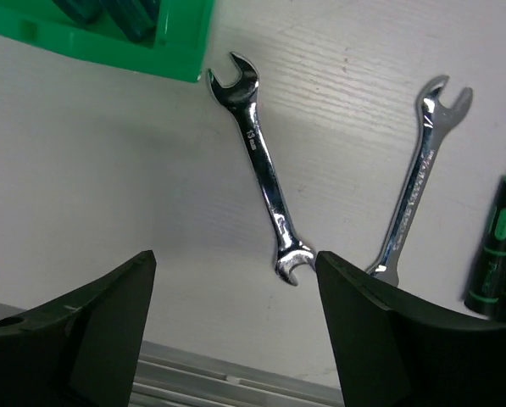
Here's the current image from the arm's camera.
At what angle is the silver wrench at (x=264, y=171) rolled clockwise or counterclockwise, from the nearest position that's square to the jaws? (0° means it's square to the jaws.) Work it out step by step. Ends: upper (x=226, y=54); lower (x=301, y=283)
Axis, lower to upper (right, down, forward): x=-0.31, y=-0.89, z=-0.34
Fingers: x=-0.04, y=-0.74, z=0.67
Result: 21 deg CCW
